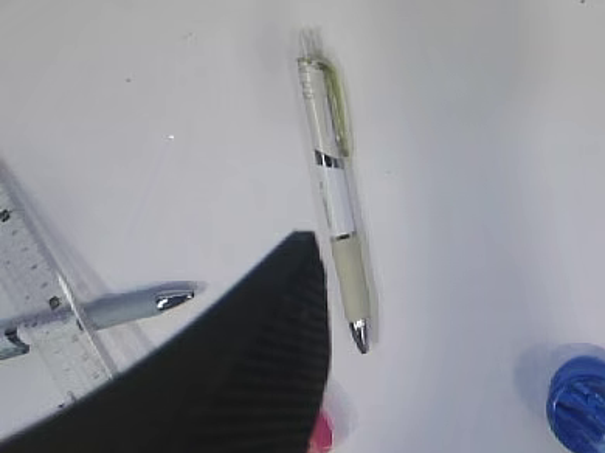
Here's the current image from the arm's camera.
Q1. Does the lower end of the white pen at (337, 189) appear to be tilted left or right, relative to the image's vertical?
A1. Right

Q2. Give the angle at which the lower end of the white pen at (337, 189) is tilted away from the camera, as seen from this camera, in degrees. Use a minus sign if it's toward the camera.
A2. 3

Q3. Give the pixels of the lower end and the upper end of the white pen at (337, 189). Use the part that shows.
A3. (363, 353) and (311, 32)

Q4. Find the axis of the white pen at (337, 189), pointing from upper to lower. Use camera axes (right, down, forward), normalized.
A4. x=0.18, y=0.98, z=0.09

